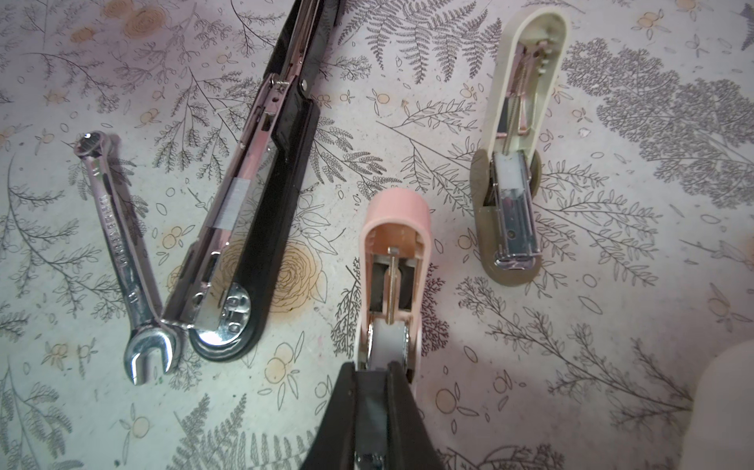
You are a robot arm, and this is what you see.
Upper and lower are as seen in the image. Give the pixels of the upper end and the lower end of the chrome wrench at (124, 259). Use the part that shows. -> (86, 131) and (159, 377)
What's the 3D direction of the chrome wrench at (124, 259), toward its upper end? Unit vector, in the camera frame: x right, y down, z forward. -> (-0.56, -0.78, 0.29)
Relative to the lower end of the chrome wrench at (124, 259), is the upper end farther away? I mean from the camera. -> Yes.
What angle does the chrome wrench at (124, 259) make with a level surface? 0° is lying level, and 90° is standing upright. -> 1°.
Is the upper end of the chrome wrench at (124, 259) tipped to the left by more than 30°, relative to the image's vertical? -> No.
